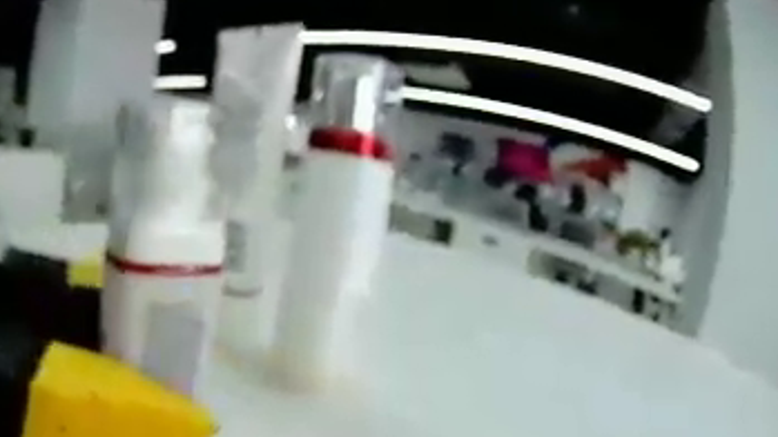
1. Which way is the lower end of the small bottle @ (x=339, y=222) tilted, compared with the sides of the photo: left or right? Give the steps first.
Ends: lower (x=304, y=388); upper (x=362, y=55)
Result: Left.
